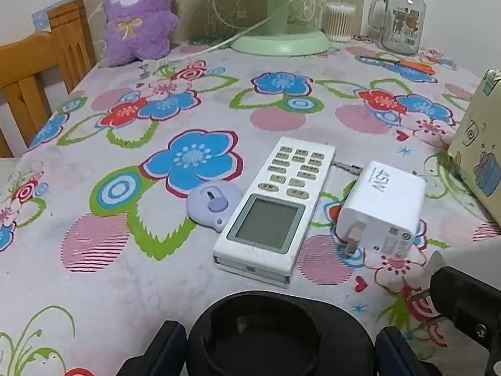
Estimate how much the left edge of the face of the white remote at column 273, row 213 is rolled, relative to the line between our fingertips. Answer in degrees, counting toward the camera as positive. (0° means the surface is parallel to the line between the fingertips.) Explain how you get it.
Normal (right, down, forward): (-0.06, -0.75, -0.65)
Line between the fingertips: (1.00, 0.00, -0.08)
Result: -1
